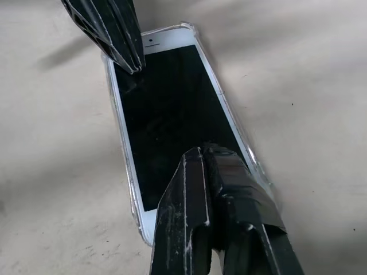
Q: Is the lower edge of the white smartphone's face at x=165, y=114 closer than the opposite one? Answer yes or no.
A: yes
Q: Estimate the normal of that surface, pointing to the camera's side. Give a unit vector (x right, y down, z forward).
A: [-0.04, -0.38, -0.92]
